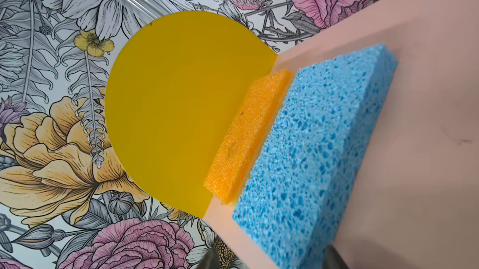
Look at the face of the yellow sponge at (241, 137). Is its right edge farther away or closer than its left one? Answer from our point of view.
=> closer
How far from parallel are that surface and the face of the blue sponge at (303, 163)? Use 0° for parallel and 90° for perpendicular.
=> 3°
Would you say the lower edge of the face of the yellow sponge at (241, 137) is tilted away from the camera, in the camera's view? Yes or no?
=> no
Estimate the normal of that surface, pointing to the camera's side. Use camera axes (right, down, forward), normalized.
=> [-0.82, -0.44, -0.36]
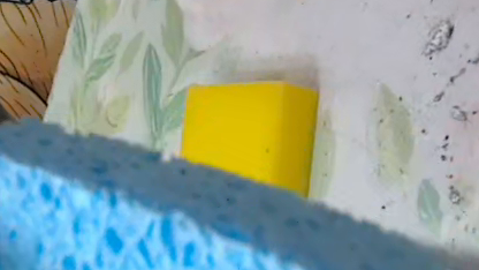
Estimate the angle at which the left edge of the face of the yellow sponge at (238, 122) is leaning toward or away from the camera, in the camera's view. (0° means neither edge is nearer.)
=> away by 52°
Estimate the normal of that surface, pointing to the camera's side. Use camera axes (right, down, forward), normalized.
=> [-0.78, -0.14, -0.61]
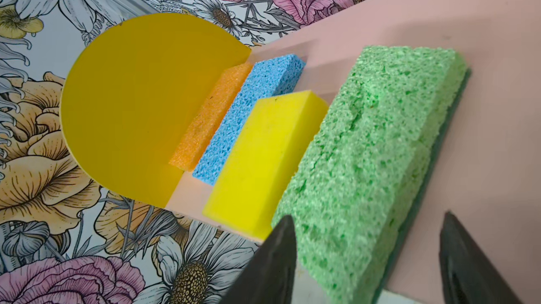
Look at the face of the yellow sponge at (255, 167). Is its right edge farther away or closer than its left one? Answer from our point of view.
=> closer
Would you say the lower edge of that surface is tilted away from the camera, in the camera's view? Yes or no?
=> no
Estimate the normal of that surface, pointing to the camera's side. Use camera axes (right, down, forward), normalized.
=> [-0.77, -0.40, -0.50]
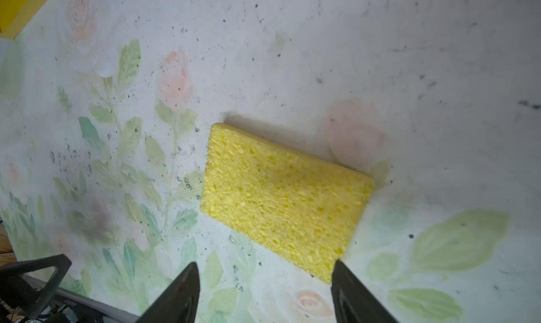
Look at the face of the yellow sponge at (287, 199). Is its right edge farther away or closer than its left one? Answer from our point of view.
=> closer
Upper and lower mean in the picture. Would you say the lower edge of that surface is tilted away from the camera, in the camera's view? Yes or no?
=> yes
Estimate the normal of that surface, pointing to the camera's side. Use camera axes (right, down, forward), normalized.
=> [-0.39, 0.20, -0.90]
